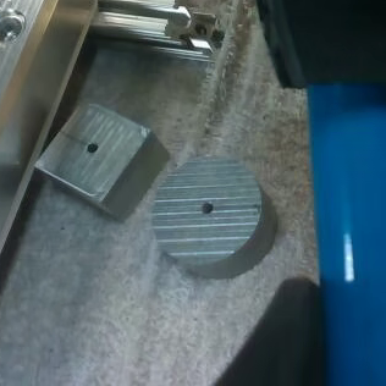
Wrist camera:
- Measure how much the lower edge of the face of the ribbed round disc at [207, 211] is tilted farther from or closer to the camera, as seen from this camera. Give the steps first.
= Normal (right, down, forward): (-0.31, -0.34, -0.89)
Result: 19 degrees closer to the camera
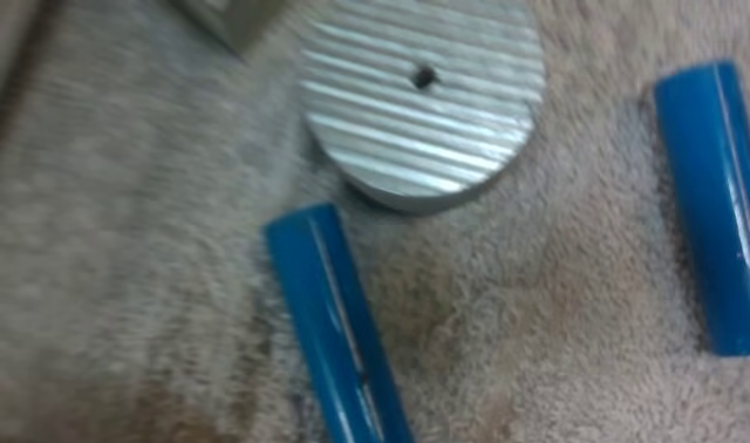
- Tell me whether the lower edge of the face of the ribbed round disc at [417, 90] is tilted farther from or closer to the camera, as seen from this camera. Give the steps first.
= Normal (right, down, forward): (-0.08, -0.15, -0.99)
Result: closer to the camera
